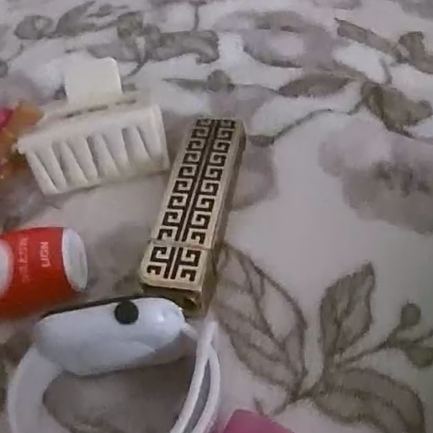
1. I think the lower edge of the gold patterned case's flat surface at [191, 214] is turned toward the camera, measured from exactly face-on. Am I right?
Yes
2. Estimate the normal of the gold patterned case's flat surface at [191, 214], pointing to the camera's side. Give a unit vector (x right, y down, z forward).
[-0.05, -0.67, -0.74]
